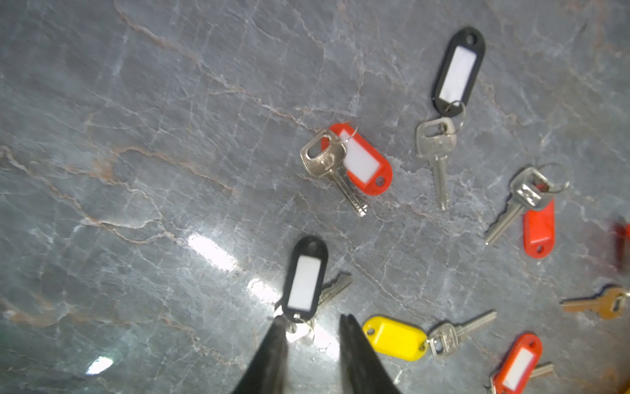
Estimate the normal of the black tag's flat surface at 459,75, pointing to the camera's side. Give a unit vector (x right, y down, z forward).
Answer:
[0.14, 0.10, -0.98]
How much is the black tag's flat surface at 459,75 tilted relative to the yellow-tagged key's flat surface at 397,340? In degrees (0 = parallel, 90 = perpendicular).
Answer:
1°
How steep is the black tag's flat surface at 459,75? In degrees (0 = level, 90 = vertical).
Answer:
2°
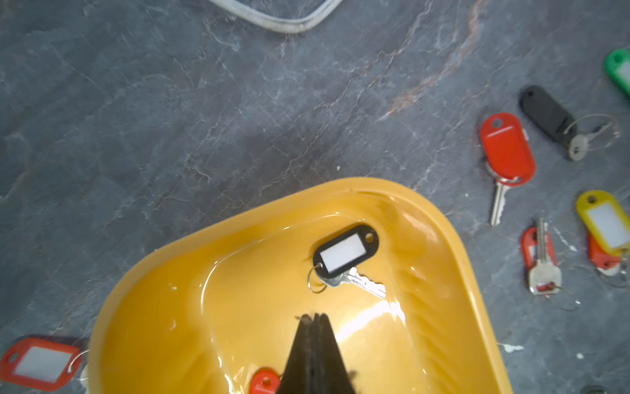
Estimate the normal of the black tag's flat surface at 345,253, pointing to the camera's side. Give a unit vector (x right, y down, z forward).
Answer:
[0.03, -0.05, -1.00]
